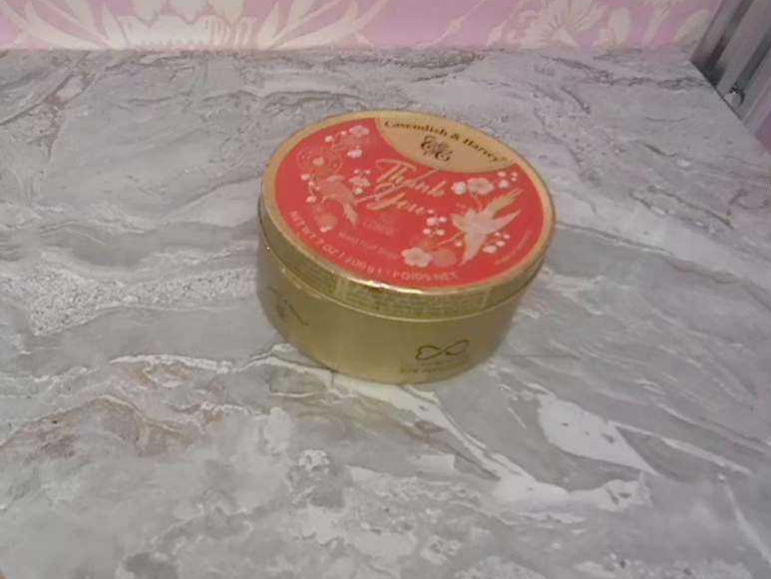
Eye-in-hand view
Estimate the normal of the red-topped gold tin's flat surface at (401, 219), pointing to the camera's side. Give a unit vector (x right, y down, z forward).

[0.18, -0.73, -0.66]

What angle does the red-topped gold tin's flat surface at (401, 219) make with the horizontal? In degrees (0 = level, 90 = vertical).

1 degree

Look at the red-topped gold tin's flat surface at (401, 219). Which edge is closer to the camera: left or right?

left

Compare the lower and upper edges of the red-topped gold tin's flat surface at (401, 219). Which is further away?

upper

